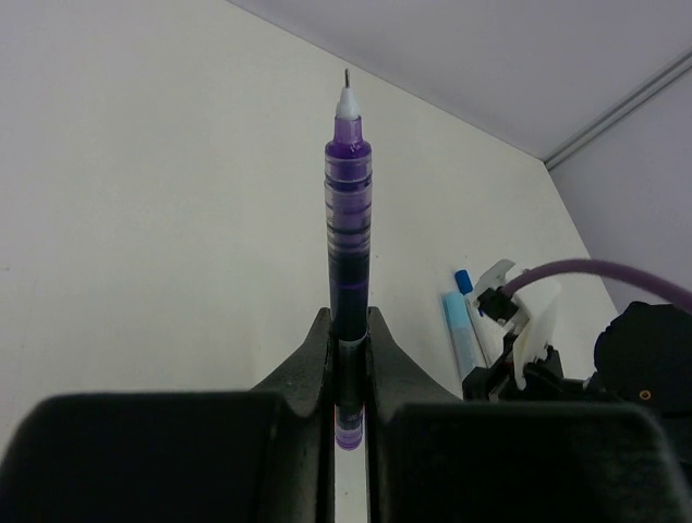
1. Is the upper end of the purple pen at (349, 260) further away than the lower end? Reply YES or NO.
NO
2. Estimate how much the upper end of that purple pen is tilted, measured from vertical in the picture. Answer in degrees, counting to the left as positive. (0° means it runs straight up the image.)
1
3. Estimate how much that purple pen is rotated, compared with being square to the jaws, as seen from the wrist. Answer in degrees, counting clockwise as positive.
0
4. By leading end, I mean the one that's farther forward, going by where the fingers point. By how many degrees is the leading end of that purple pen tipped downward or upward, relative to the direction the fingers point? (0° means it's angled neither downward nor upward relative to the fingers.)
73 deg up
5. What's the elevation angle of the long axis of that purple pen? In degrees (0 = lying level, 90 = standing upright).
51 deg
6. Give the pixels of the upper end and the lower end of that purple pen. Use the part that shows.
(347, 70) and (351, 449)
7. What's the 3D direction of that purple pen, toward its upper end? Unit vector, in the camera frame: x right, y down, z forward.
x=-0.01, y=-0.84, z=-0.55
